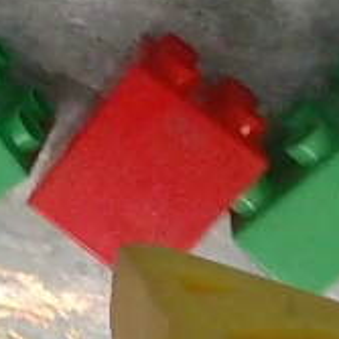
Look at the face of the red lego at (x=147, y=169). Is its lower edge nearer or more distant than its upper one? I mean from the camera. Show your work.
Normal (right, down, forward): [-0.04, 0.35, -0.93]
Result: more distant
